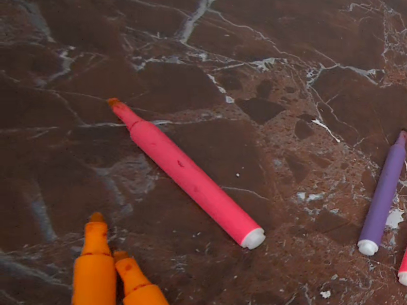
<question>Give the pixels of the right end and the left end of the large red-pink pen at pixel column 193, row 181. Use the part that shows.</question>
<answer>column 259, row 245 and column 109, row 99</answer>
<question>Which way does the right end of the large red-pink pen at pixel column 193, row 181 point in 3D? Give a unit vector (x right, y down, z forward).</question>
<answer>[0.57, 0.65, -0.50]</answer>
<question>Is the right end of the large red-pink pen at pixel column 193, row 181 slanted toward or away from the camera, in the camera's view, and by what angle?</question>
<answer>Toward the camera by 29°.</answer>
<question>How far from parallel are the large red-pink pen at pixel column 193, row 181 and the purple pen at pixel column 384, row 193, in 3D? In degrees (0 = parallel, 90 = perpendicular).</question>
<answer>63°.</answer>
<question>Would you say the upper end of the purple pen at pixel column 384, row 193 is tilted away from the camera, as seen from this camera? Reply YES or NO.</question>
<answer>YES</answer>
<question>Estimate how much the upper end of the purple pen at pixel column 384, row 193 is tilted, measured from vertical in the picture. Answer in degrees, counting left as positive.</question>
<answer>-17</answer>
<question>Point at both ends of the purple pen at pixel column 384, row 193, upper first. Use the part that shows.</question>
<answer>column 403, row 130 and column 365, row 255</answer>
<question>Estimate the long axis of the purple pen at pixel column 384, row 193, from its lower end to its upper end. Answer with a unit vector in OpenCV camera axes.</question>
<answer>[0.47, -0.76, 0.45]</answer>
